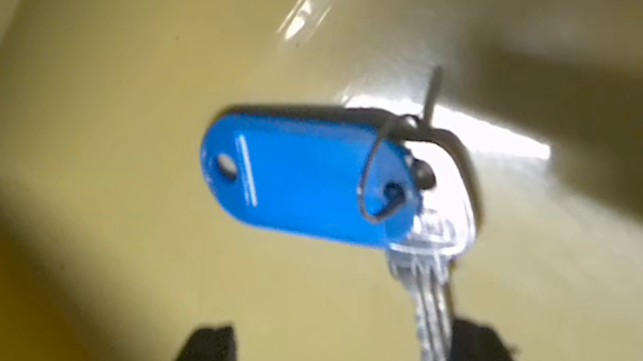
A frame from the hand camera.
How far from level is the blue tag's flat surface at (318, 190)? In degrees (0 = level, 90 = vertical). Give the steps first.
Normal (right, down, forward): [-0.48, 0.42, -0.77]
Up: [-0.49, 0.44, -0.75]
Result: 1°

